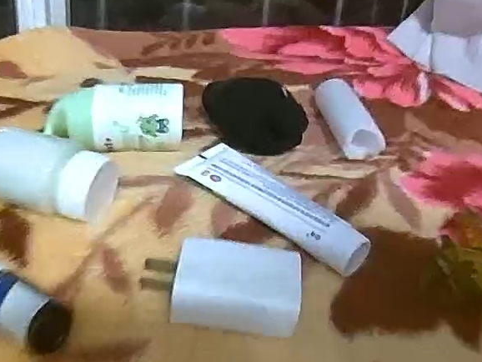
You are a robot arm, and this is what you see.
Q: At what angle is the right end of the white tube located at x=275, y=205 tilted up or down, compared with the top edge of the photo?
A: 33° down
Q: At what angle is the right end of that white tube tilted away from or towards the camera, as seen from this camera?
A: 32° towards
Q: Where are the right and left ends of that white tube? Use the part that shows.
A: x=362, y=264 and x=185, y=150
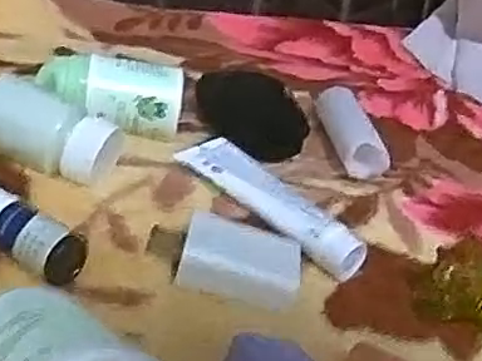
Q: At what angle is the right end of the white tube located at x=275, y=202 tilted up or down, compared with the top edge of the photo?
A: 36° down
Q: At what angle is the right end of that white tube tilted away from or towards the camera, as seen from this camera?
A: 33° towards
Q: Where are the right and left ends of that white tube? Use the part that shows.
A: x=360, y=268 and x=186, y=140
